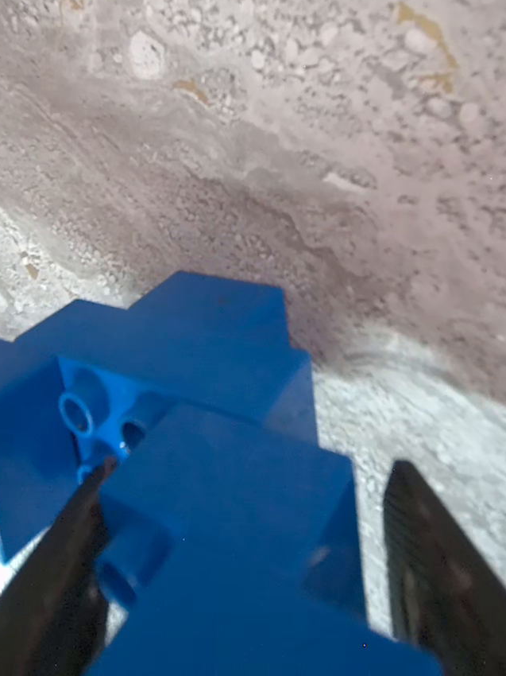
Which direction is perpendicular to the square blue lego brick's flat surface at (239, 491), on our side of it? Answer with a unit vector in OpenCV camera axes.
x=-0.05, y=-0.82, z=-0.57
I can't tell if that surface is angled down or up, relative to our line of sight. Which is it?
Up.
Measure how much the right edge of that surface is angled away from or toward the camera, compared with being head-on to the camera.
5° toward.
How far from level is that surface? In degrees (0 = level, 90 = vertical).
89°.
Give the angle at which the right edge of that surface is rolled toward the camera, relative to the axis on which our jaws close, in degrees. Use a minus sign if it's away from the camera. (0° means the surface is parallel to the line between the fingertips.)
3
